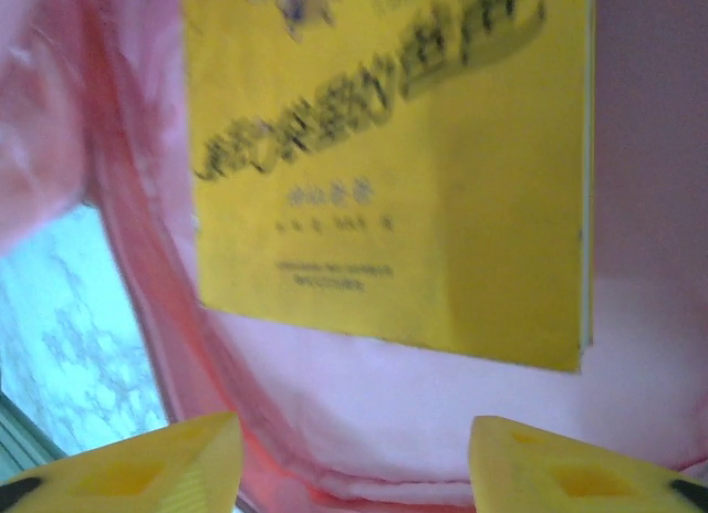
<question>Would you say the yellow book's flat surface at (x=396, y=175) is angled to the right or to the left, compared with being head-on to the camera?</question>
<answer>Left.</answer>
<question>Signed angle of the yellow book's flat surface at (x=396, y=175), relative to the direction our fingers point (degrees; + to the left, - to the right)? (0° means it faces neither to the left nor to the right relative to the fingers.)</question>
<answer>41</answer>
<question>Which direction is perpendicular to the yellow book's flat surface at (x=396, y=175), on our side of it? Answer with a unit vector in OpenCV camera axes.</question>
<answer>[-0.65, 0.06, -0.76]</answer>
